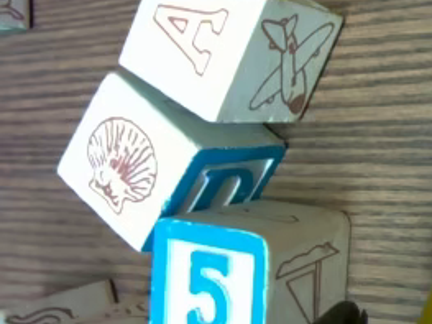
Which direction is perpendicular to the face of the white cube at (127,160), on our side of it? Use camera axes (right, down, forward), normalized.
[-0.69, 0.07, -0.72]
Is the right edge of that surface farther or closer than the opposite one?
Closer.
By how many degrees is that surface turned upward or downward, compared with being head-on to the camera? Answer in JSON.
{"direction": "down", "degrees": 6}
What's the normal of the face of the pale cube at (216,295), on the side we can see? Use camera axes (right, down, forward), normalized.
[-0.69, 0.06, -0.72]
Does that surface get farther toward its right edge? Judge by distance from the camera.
No.
